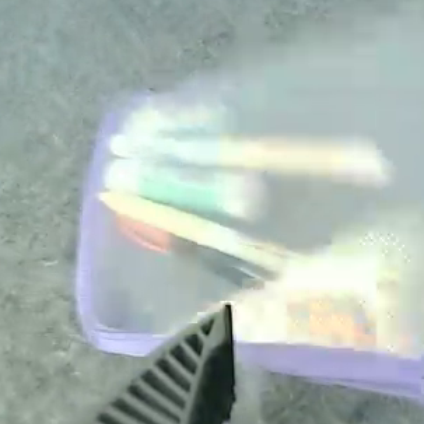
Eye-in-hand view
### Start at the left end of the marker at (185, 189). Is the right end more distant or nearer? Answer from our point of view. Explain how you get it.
Ends: right (262, 203); left (104, 174)
Axis, left to right (right, down, forward): x=0.94, y=0.17, z=-0.29
Result: Nearer

